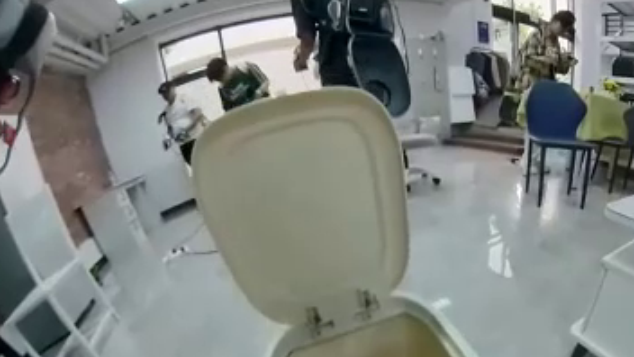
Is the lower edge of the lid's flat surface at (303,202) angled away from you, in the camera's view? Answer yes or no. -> Yes
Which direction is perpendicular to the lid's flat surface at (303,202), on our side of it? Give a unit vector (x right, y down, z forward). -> [0.07, 0.21, -0.98]
